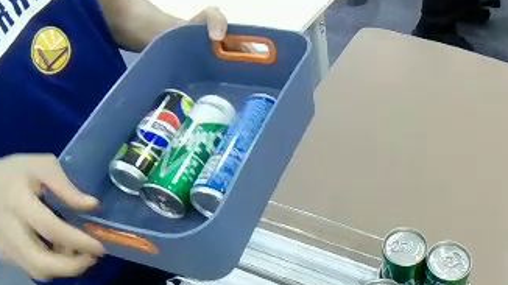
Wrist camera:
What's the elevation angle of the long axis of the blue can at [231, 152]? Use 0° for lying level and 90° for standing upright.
0 degrees
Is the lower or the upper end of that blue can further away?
the upper end
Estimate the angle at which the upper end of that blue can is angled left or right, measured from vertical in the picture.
right by 29 degrees
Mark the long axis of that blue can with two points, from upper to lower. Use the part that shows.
[265, 93] and [198, 212]
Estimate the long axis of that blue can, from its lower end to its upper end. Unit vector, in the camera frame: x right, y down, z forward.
x=0.39, y=-0.72, z=0.57
